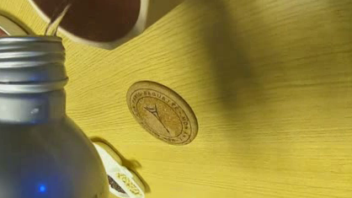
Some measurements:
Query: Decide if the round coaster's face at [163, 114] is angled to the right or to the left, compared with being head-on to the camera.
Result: Left
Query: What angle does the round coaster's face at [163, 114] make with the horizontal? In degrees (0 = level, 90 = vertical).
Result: 3 degrees
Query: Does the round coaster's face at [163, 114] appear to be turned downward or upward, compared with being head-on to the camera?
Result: Down
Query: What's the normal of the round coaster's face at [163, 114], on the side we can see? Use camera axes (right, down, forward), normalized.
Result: (-0.48, 0.61, -0.64)
